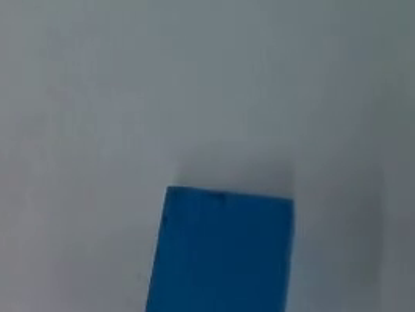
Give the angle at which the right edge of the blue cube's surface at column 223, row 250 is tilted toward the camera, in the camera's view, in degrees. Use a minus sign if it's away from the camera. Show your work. Normal (right, down, forward): x=-0.08, y=-0.27, z=-0.96
Result: 4
